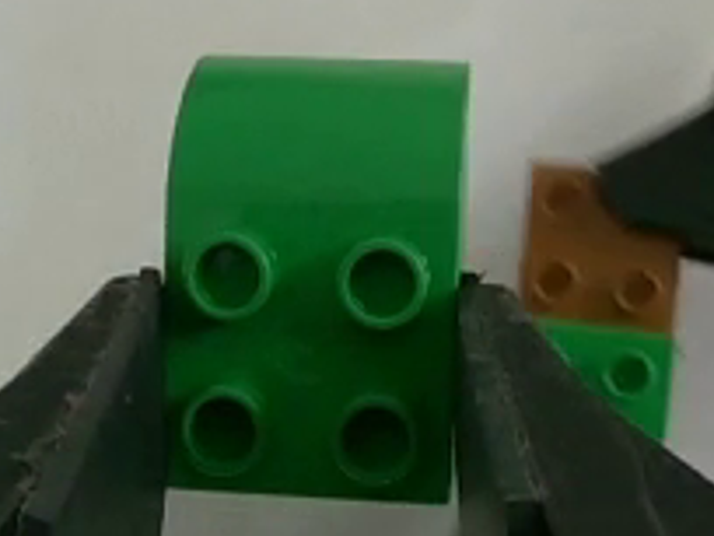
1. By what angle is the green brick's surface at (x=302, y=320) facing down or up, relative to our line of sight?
5° down.
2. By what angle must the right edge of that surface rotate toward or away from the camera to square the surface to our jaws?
Turn it 6° away from the camera.
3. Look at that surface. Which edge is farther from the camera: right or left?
The left edge.
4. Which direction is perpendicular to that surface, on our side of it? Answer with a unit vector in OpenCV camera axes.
x=-0.12, y=0.04, z=-0.99
